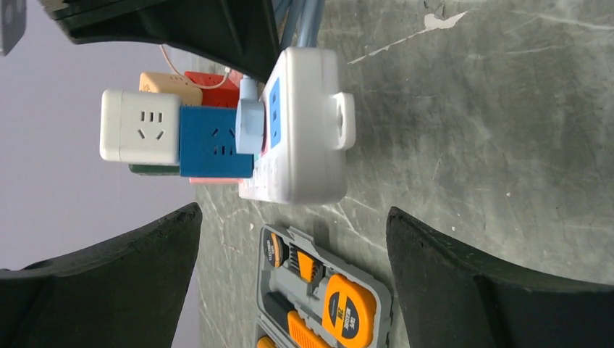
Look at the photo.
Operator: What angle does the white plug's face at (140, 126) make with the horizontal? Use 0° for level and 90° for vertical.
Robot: 62°
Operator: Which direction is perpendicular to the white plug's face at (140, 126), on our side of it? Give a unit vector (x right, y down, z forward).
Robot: (0.16, 0.01, -0.99)
